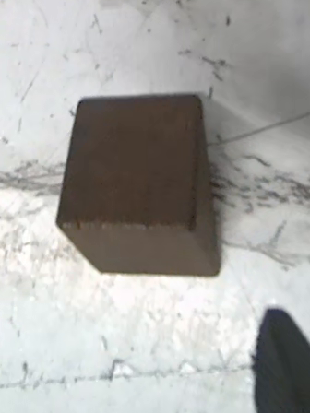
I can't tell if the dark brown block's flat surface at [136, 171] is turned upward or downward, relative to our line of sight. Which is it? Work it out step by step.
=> Normal (right, down, forward): (-0.27, -0.43, -0.86)
Result: Up.
